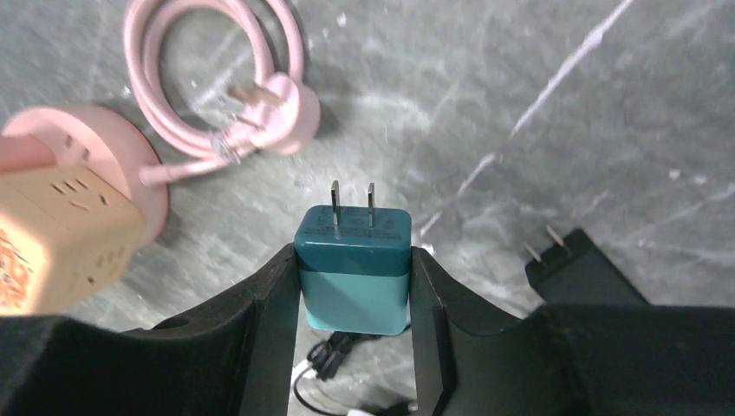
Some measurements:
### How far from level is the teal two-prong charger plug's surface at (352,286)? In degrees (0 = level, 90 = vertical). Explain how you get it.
Normal (right, down, forward): [-0.13, 0.55, -0.83]
Up: [-0.25, 0.29, -0.92]
Result: 17°

